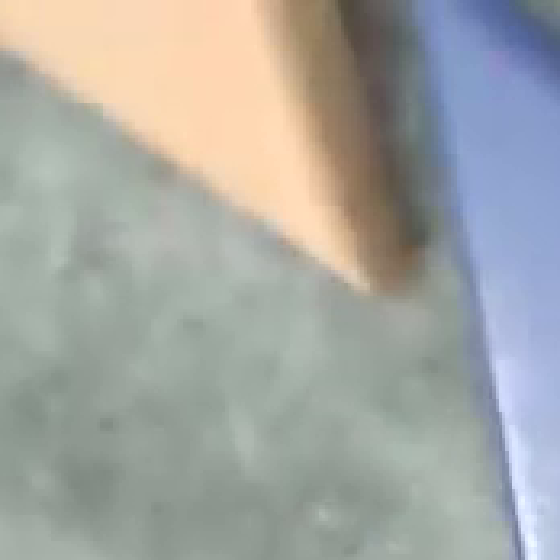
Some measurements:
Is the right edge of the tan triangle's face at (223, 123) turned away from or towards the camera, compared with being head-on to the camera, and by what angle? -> towards by 31 degrees
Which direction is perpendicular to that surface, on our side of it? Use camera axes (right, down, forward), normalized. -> x=-0.49, y=0.09, z=-0.86
